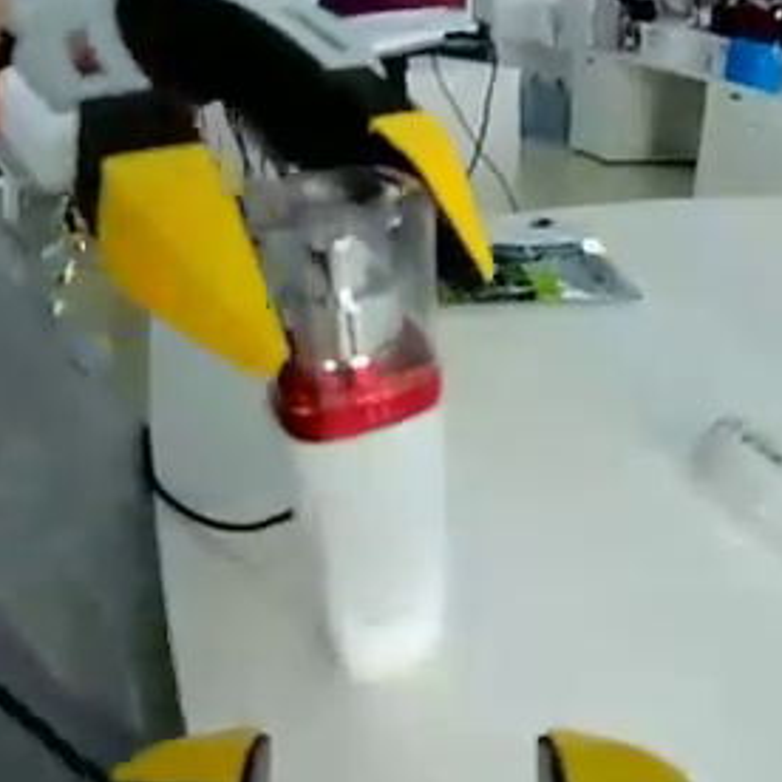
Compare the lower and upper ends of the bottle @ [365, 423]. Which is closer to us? upper
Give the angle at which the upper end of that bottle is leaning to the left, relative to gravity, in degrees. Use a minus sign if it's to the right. -2
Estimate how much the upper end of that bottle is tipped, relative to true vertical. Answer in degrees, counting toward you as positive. -3
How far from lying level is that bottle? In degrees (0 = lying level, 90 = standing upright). 86 degrees
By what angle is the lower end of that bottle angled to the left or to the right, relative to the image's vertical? 5 degrees right
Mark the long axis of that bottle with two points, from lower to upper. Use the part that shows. [387, 678] and [346, 169]
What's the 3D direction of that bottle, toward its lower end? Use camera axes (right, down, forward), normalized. (0.04, 0.84, 0.54)
